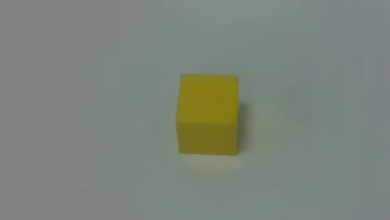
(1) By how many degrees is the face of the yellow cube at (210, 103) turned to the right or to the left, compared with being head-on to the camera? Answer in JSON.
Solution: {"direction": "left", "degrees": 1}
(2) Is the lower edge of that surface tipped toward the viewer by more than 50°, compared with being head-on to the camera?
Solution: Nope.
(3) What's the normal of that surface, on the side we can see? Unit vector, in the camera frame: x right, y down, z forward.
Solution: [-0.03, -0.60, -0.80]
